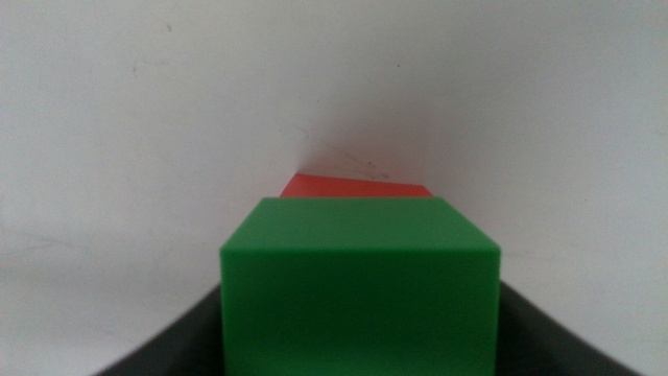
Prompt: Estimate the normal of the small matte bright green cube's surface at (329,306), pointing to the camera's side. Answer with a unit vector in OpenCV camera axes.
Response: x=0.05, y=0.10, z=-0.99

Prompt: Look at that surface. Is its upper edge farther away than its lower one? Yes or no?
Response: no

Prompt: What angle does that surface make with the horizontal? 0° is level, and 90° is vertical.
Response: 3 degrees

